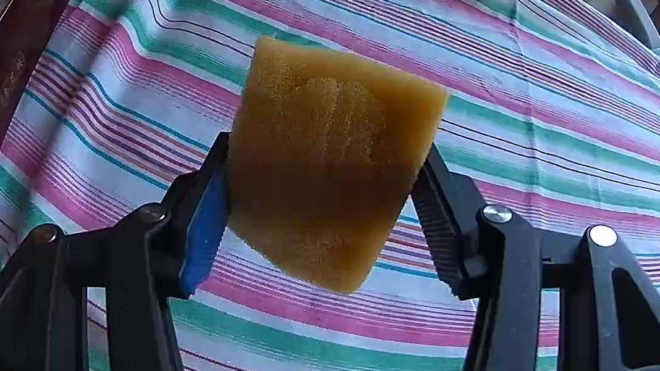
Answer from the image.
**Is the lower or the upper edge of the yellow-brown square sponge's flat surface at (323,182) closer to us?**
The upper edge.

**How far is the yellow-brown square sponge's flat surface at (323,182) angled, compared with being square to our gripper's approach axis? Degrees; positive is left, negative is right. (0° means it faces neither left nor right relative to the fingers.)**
8

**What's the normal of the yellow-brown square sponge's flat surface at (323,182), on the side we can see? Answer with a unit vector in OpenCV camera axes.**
x=-0.12, y=0.37, z=-0.92

